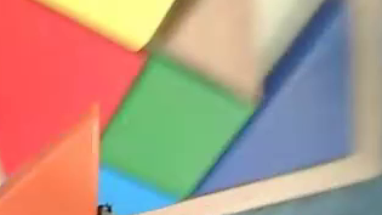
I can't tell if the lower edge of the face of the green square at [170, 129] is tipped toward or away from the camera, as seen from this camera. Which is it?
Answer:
Away.
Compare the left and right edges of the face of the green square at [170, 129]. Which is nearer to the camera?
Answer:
Left.
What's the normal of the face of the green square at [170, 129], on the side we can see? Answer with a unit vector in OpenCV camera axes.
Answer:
[0.21, 0.40, -0.89]
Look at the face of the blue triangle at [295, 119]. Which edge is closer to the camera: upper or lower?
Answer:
Upper.
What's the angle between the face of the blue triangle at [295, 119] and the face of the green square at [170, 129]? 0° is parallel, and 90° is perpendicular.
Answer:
11°.
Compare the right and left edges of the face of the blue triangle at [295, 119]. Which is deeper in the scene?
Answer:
Right.
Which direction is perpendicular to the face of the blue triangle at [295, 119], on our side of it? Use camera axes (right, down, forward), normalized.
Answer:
[0.36, 0.48, -0.80]
